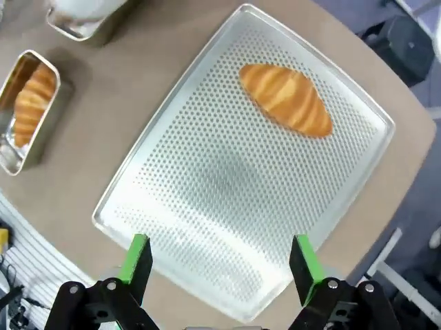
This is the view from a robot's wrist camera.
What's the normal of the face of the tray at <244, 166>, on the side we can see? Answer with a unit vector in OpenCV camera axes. [-0.01, 0.08, -1.00]
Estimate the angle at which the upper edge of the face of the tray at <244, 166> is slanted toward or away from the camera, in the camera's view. 5 degrees toward
